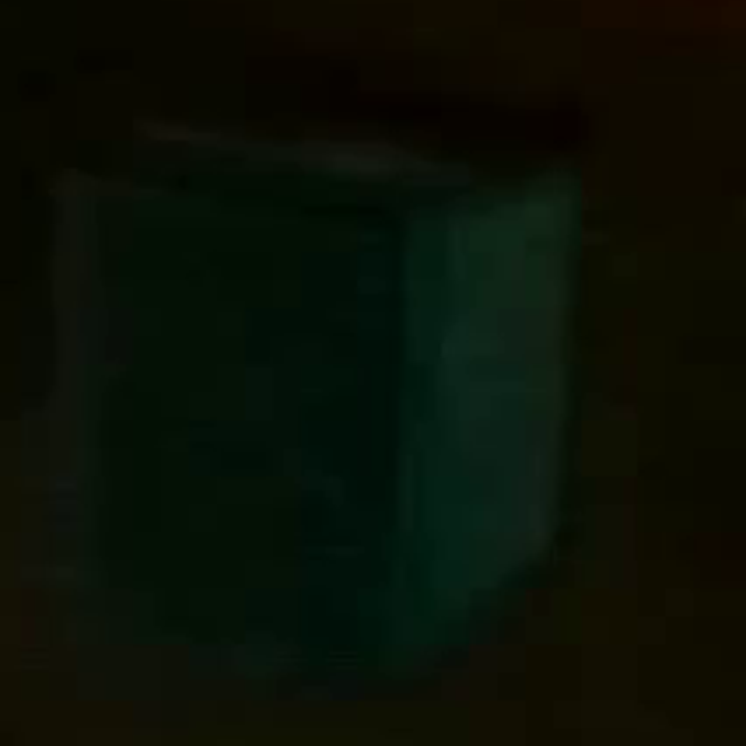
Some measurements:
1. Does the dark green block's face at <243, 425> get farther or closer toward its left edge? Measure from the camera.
farther
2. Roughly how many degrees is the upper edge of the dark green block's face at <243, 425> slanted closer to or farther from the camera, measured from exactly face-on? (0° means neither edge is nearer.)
10° closer
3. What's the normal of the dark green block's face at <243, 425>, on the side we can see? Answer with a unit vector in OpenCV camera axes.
(-0.41, 0.13, -0.90)
